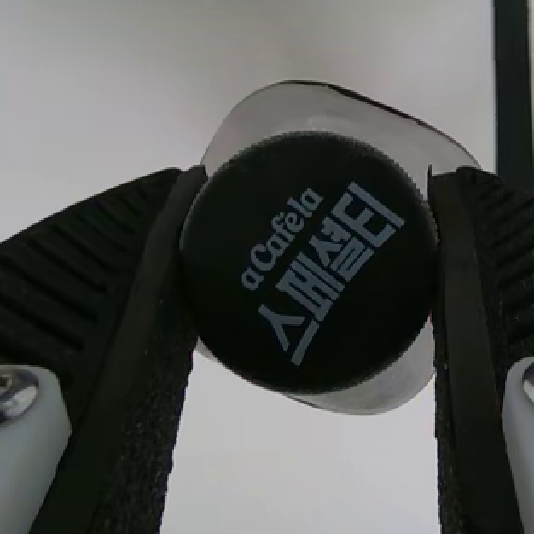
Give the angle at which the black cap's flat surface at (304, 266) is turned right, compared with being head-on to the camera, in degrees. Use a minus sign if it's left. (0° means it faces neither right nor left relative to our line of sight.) -7
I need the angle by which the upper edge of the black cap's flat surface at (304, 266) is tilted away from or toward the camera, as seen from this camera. Toward by 10°
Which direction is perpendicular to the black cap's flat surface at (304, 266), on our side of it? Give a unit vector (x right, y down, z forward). [-0.17, 0.17, -0.97]
